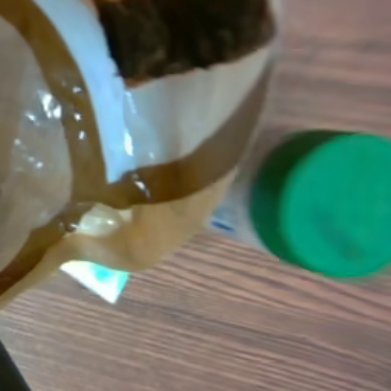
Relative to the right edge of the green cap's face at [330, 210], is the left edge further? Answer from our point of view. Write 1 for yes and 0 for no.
0
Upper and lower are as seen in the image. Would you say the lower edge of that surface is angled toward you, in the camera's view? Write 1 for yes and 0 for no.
0
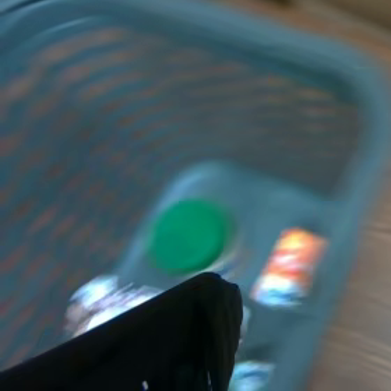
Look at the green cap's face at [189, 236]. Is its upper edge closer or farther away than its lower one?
Farther away.
